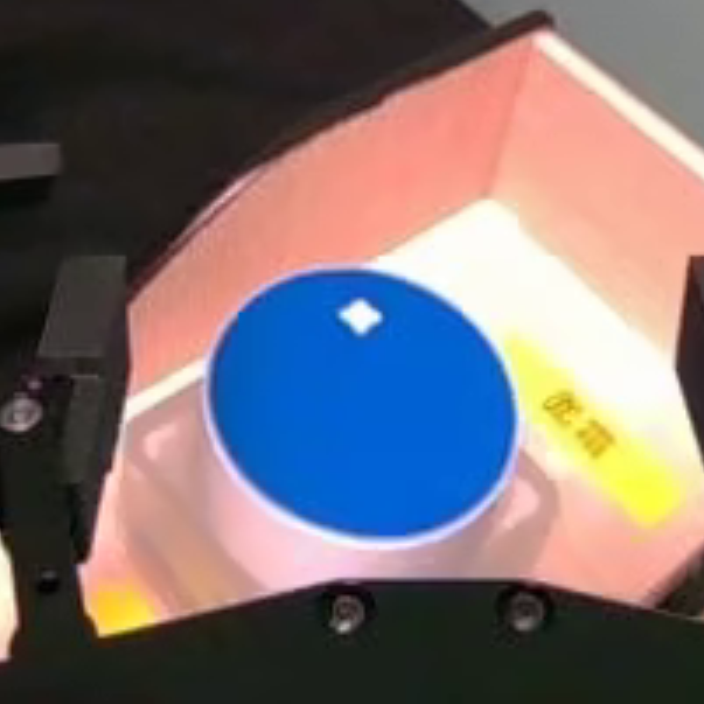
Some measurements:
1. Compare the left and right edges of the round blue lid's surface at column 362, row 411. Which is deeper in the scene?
right
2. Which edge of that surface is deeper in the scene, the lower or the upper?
upper
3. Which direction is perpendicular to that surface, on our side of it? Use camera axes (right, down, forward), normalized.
[0.12, -0.66, -0.74]
